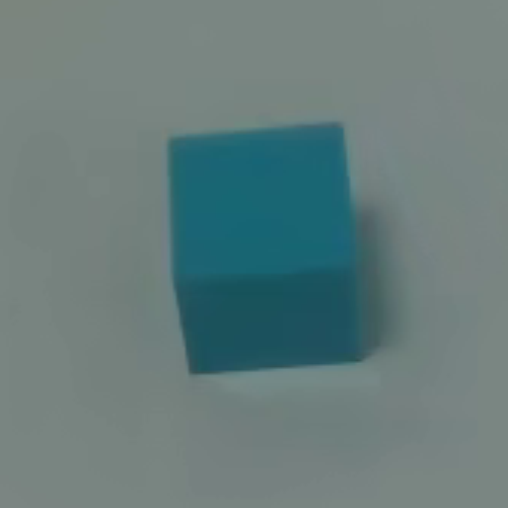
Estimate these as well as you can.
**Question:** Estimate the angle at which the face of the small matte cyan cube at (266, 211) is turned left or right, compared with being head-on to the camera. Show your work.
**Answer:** Normal (right, down, forward): (-0.04, -0.56, -0.83)
Result: 2° left

